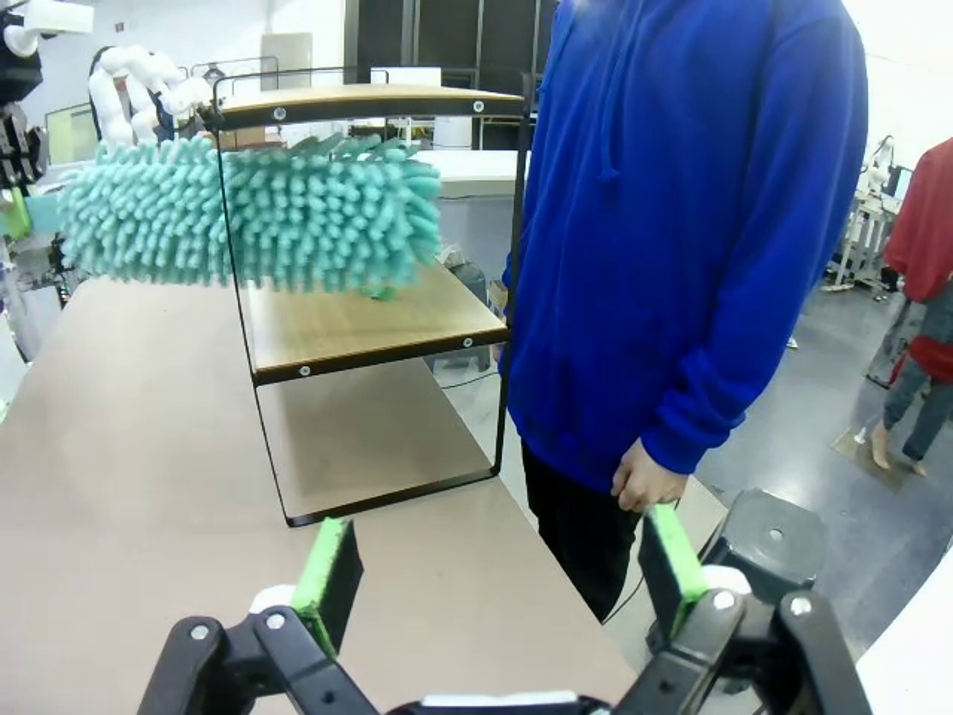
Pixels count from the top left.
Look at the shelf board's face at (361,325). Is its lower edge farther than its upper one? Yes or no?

no

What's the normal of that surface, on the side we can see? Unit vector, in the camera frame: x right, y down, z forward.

x=0.05, y=-0.86, z=-0.51

